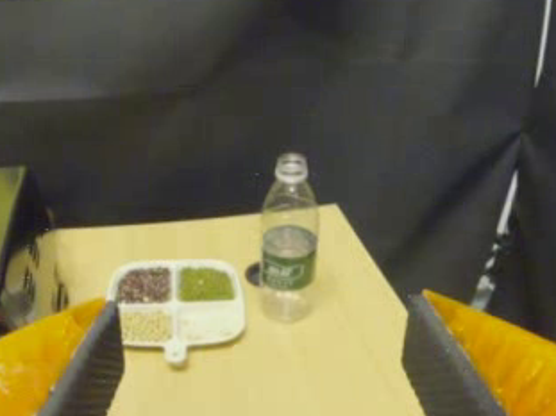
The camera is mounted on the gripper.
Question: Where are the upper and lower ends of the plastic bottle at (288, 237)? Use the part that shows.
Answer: (293, 154) and (283, 320)

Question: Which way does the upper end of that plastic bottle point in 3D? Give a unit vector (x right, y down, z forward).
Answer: [0.03, -0.90, -0.43]

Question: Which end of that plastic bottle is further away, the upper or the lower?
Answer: Lower.

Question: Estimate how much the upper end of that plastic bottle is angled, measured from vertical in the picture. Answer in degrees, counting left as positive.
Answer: -3

